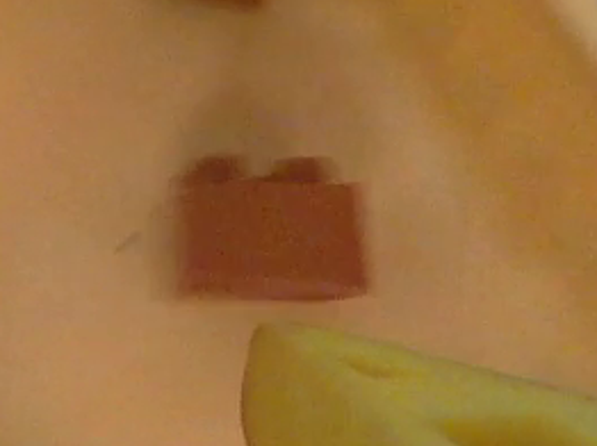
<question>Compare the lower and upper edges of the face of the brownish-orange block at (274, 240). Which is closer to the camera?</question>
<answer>lower</answer>
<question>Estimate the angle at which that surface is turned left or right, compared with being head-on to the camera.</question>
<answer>left by 1 deg</answer>
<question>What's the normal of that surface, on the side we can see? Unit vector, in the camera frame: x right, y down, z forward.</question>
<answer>(0.00, -0.22, -0.98)</answer>
